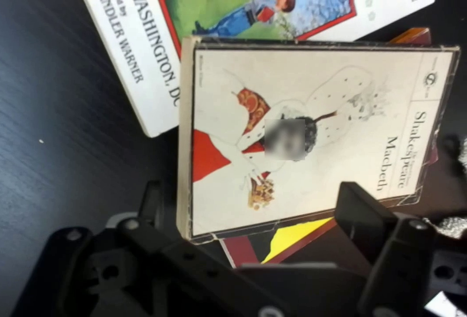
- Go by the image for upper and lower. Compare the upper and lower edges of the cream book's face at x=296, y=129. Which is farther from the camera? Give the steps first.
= Normal (right, down, forward): (0.46, 0.32, -0.83)
Result: Lower.
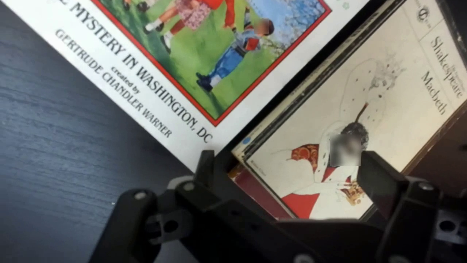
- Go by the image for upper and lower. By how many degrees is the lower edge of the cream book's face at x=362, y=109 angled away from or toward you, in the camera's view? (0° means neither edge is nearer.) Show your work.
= Normal (right, down, forward): (0.29, 0.17, -0.94)
Result: Away by 8°.
